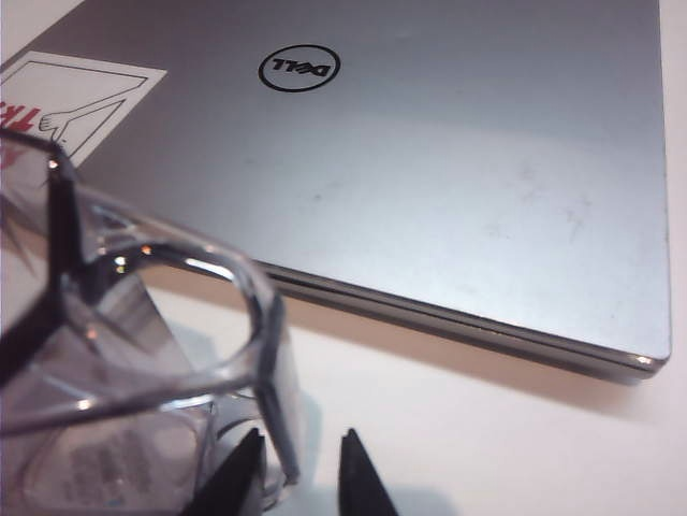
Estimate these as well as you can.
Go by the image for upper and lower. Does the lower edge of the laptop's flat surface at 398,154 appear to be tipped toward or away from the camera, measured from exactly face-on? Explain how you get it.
Normal (right, down, forward): [-0.08, -0.59, -0.80]
Result: Toward the camera.
